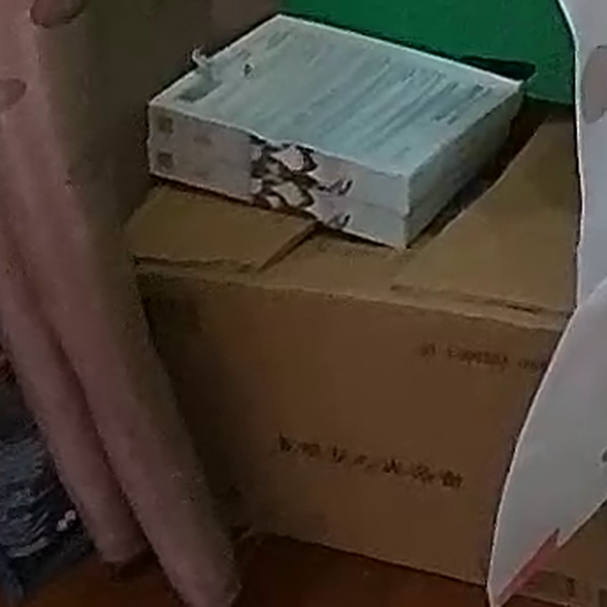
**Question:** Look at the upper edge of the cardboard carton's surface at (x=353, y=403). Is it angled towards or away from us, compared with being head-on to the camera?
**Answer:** towards

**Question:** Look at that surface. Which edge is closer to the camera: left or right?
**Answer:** right

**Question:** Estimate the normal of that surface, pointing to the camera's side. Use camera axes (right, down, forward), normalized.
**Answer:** x=-0.46, y=0.64, z=-0.62

